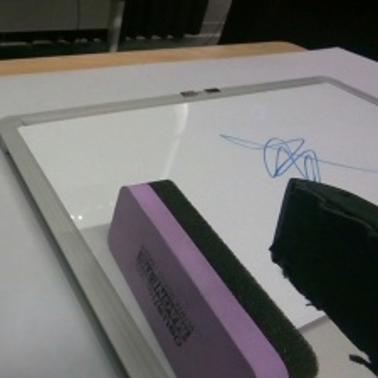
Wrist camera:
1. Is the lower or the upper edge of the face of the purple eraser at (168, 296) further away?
lower
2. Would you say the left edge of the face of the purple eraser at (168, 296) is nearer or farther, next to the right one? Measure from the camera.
farther
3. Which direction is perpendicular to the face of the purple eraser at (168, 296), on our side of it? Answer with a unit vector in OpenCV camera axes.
x=-0.79, y=0.09, z=-0.61
